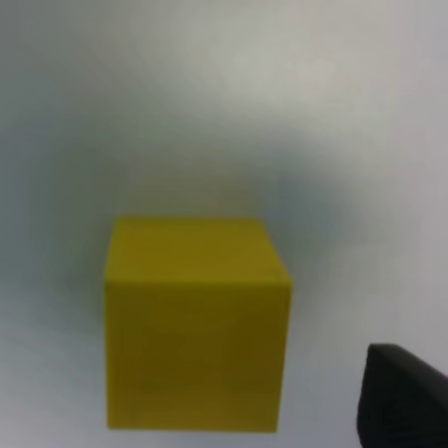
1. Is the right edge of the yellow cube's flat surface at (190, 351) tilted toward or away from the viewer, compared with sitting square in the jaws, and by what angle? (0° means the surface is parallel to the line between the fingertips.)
1° away from the viewer
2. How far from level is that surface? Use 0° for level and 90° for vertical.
5°
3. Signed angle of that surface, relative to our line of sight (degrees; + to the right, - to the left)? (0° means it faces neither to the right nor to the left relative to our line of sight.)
6
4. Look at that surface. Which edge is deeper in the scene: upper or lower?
the lower edge
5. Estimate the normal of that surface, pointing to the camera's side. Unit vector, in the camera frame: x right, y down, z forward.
[0.15, 0.32, -0.94]
